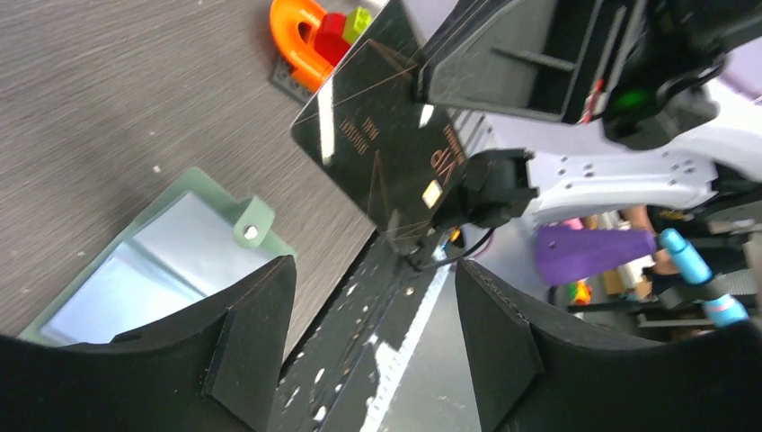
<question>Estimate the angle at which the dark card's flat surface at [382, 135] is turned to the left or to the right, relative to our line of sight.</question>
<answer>Right by 39 deg.</answer>
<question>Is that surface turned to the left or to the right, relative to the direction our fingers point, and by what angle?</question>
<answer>Right by 41 deg.</answer>
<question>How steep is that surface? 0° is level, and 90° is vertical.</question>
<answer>31 deg.</answer>
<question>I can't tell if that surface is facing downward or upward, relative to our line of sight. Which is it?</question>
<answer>Down.</answer>
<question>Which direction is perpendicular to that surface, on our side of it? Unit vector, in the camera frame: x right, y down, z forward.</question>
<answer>x=0.62, y=0.31, z=-0.73</answer>
